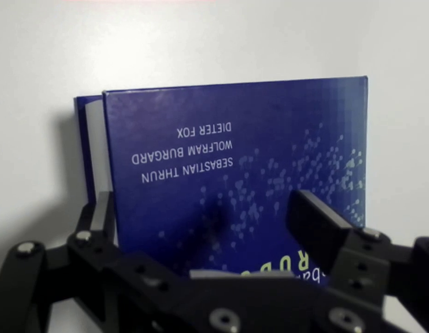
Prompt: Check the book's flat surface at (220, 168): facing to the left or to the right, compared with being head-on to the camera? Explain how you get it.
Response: Normal (right, down, forward): (0.63, 0.09, -0.77)
Result: right

